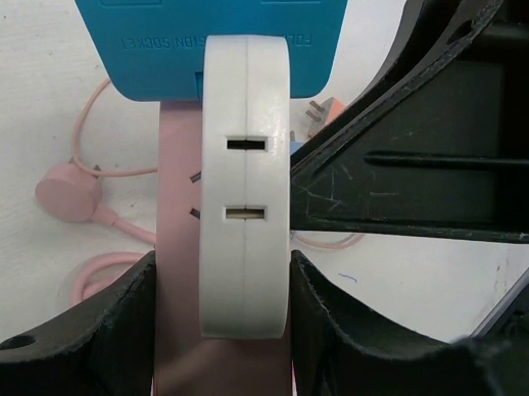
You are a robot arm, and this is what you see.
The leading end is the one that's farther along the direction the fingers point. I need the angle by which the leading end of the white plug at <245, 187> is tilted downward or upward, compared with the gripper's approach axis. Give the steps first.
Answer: Ends: upper <245, 35>; lower <245, 339>
Axis, lower to upper (right, down, forward): (0.00, -1.00, 0.02)
Fingers: (-0.03, -0.76, 0.65)
Result: Upward by 40 degrees.
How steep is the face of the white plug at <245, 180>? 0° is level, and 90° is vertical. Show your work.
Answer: Normal (right, down, forward): (0.07, -0.03, -1.00)
Up: (0.53, -0.23, -0.82)
Result: 31 degrees.
